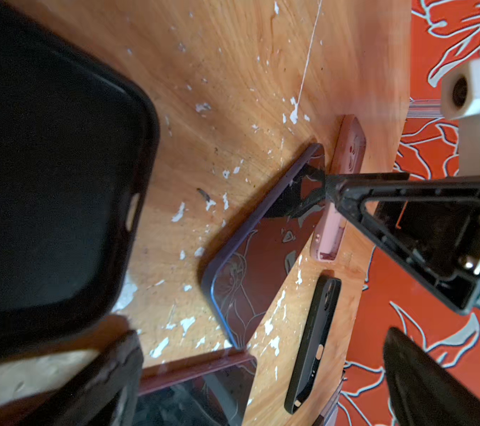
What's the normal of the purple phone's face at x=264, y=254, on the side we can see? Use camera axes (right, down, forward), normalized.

(0.76, 0.20, -0.62)

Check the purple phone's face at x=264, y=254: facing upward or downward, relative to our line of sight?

Downward

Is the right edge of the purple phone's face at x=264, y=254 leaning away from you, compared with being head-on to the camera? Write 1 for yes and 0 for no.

1

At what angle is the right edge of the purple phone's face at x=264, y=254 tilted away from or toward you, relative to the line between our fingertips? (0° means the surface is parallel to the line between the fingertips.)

53 degrees away from me

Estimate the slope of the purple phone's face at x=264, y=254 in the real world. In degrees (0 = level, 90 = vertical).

1 degree

